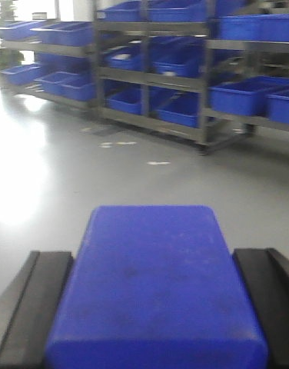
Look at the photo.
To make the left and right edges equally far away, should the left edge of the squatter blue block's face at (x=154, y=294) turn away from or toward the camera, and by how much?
turn it away from the camera by 1°

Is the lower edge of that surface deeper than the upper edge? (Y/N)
N

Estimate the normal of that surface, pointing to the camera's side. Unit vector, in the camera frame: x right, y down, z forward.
(0.00, -0.91, -0.41)

